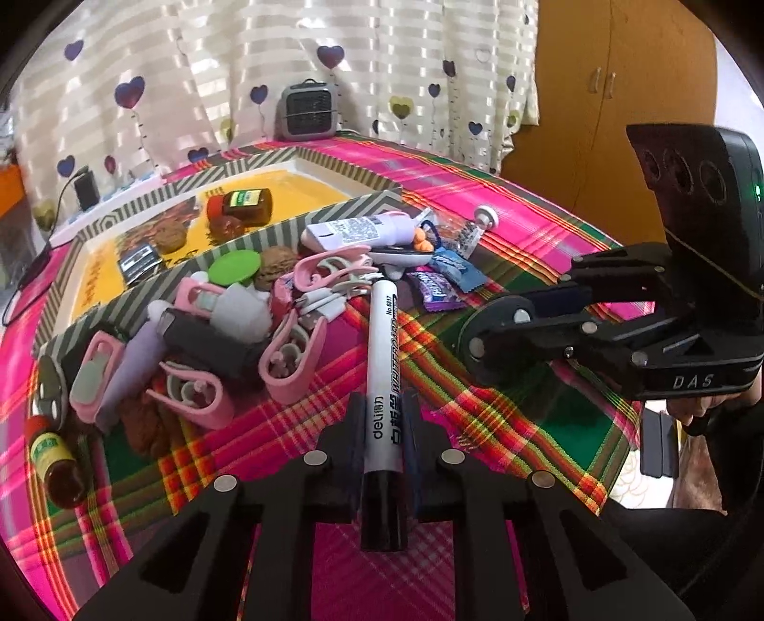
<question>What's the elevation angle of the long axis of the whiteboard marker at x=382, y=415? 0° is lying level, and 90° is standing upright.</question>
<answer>3°.</answer>
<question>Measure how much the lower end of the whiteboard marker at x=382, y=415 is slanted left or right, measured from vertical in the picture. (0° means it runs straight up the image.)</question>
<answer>1° left.</answer>
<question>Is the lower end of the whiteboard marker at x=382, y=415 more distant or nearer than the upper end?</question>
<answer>Nearer.</answer>
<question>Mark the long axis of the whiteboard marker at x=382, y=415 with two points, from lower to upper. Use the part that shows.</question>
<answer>x=380, y=552 and x=384, y=277</answer>
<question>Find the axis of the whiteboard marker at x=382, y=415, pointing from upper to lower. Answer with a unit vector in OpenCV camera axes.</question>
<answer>[-0.02, 0.66, -0.75]</answer>
